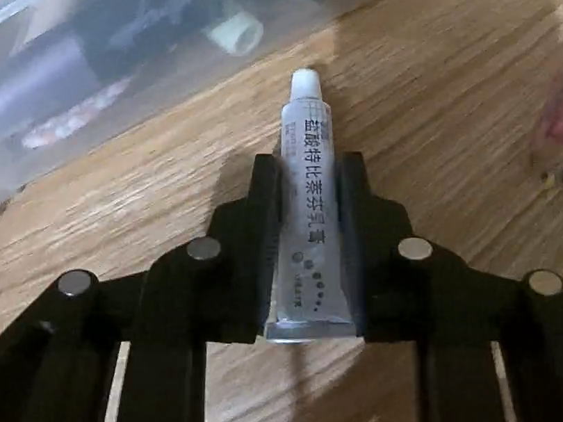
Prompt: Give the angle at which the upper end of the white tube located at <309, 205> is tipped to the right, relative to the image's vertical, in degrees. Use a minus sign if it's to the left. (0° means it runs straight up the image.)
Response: -1

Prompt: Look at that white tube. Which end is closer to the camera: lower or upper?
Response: Lower

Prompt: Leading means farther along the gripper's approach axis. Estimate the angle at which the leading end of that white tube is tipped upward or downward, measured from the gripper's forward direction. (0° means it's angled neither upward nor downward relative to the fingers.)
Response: 29 degrees up

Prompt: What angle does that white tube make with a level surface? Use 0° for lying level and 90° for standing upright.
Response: 12 degrees

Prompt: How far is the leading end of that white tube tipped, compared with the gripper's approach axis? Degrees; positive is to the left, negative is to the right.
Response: 1

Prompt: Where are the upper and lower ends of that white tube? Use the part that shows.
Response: <306, 69> and <312, 341>

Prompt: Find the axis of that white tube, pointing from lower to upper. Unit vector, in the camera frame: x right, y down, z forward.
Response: x=0.02, y=-0.90, z=0.43

